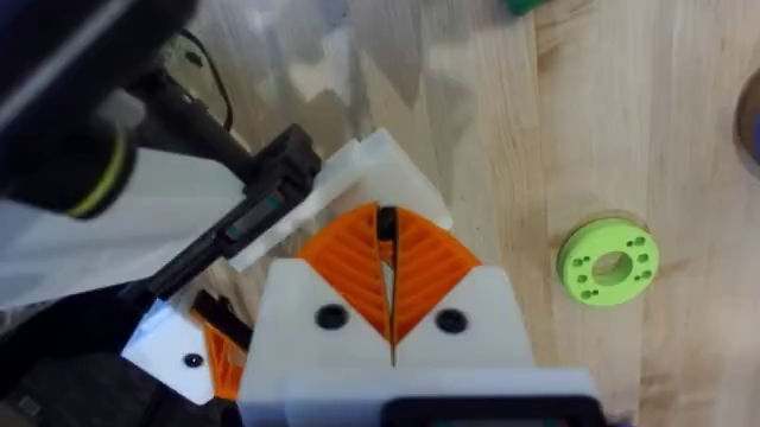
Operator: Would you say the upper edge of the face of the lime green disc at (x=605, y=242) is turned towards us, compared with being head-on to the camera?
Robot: Yes.
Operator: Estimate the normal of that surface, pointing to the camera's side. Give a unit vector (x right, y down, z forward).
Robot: (0.01, 0.40, -0.92)
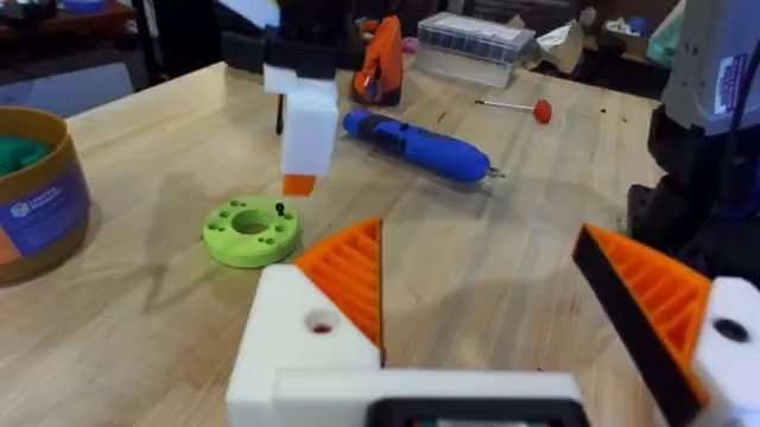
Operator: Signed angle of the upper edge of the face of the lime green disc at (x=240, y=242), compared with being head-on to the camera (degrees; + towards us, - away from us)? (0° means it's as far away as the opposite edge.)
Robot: -48
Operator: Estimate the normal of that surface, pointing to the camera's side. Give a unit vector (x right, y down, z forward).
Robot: (0.09, -0.78, -0.62)
